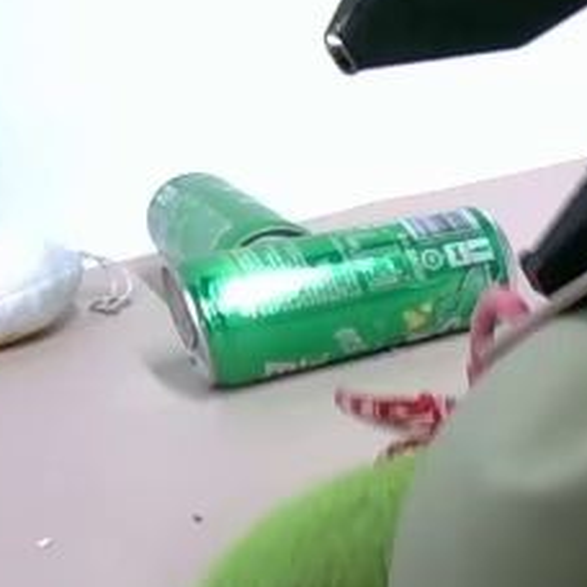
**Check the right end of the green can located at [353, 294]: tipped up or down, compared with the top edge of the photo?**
Up.

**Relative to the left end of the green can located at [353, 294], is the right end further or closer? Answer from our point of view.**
Further.

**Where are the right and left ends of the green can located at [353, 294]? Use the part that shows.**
[510, 253] and [182, 338]

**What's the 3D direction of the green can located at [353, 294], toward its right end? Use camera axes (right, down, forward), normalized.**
(0.92, -0.29, 0.26)

